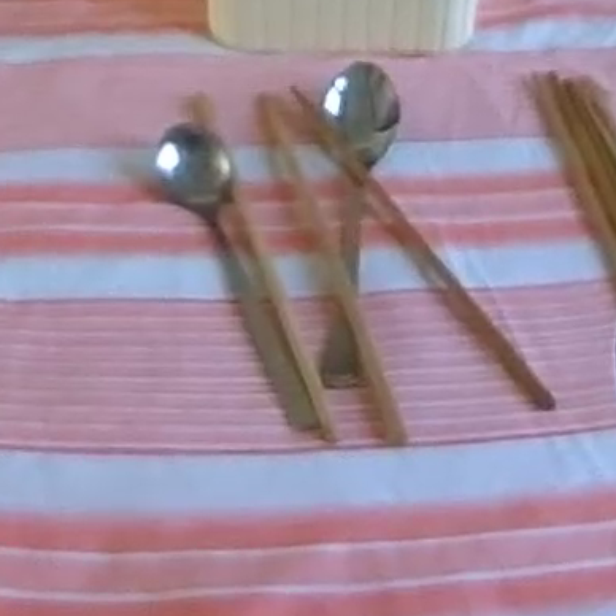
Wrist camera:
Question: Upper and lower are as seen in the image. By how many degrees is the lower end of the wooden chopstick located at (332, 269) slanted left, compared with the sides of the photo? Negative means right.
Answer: -22

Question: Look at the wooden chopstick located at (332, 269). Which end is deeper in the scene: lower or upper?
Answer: the upper end

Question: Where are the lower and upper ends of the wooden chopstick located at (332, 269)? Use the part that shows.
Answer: (403, 443) and (261, 95)

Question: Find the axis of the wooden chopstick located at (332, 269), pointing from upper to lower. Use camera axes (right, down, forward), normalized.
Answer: (0.26, 0.72, -0.64)

